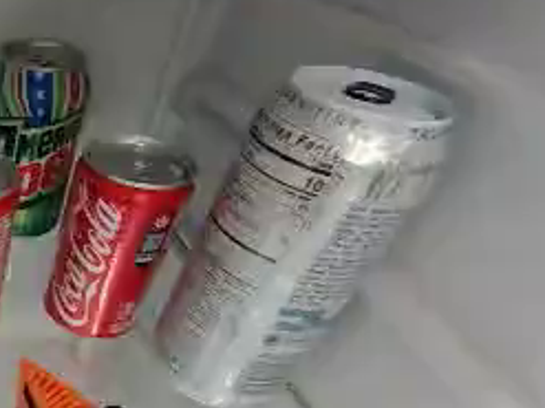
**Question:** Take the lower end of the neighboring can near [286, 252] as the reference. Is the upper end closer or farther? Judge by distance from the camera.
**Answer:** closer

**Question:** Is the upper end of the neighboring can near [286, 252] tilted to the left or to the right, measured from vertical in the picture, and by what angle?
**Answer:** to the right by 32°

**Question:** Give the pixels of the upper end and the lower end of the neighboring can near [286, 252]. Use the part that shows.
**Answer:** [393, 76] and [194, 398]

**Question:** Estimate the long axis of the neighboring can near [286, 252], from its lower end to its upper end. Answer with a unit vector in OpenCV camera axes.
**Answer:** [0.38, -0.84, -0.38]

